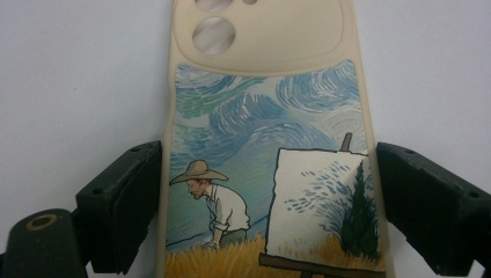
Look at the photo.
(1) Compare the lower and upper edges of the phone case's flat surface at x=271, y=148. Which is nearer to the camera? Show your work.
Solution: Normal (right, down, forward): [-0.02, -0.28, -0.96]
Result: The lower edge
